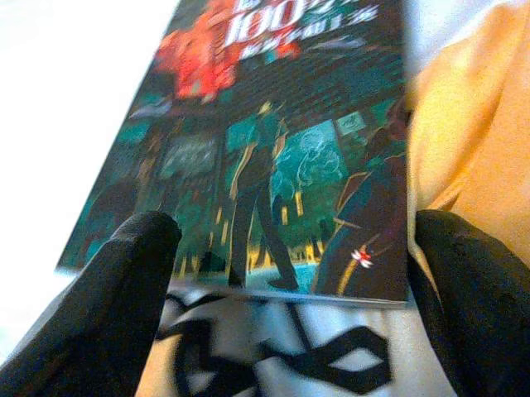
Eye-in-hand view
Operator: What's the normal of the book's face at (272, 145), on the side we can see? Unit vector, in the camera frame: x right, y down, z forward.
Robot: (-0.35, -0.46, -0.81)
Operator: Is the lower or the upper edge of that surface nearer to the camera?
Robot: Lower.
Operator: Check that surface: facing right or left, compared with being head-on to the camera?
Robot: Left.
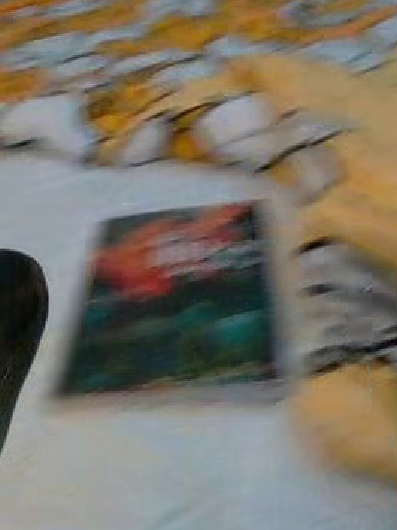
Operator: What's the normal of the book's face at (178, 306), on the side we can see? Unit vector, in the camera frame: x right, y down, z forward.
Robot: (-0.16, -0.78, -0.61)
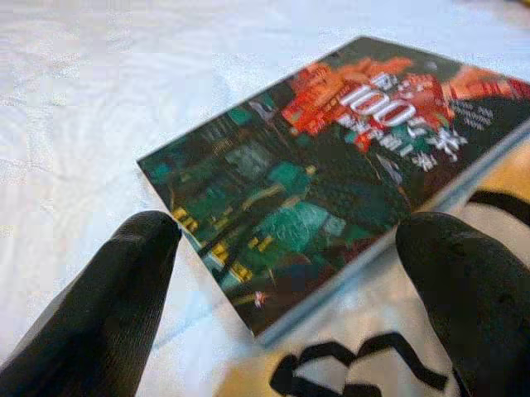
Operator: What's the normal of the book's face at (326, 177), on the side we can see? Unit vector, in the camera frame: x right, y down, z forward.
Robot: (-0.23, -0.65, -0.72)
